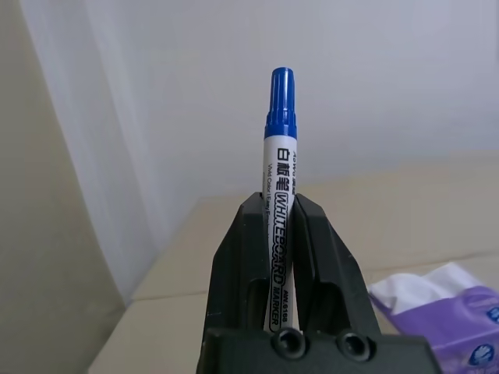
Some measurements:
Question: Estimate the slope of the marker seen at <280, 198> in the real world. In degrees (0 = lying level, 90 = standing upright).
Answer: 58°.

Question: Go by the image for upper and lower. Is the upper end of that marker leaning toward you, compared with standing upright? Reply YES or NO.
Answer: NO

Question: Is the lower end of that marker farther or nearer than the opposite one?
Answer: Nearer.

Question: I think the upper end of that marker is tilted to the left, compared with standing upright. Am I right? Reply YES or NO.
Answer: NO

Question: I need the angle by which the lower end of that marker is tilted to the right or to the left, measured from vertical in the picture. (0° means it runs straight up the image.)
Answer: 0°.

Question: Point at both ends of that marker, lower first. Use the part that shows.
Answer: <279, 331> and <280, 67>

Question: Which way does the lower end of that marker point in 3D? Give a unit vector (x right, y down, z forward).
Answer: x=-0.03, y=0.98, z=-0.20

